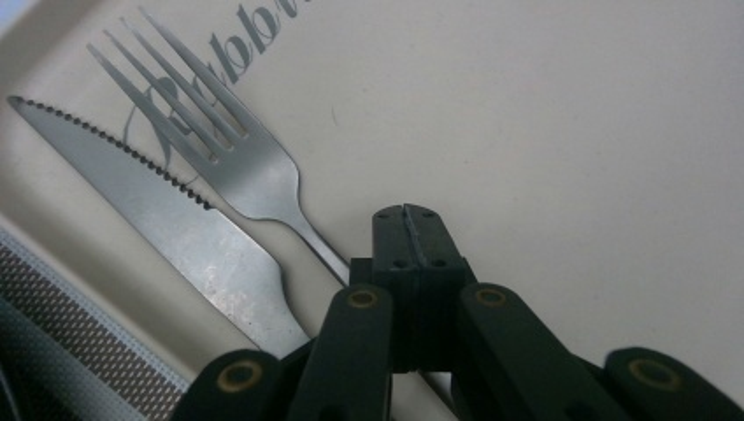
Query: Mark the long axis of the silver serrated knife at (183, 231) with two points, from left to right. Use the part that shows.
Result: (22, 89) and (306, 340)
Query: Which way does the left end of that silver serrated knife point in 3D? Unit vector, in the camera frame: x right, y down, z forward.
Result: [-0.76, -0.64, 0.06]
